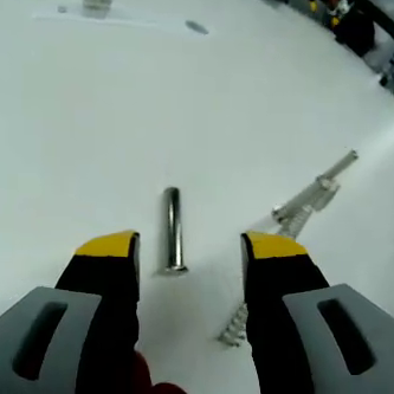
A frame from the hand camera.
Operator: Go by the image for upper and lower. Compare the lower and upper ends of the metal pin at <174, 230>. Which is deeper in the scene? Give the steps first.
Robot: Ends: upper <172, 187>; lower <177, 274>
Axis, lower to upper (right, down, forward): [-0.09, -0.91, 0.40]
Result: upper
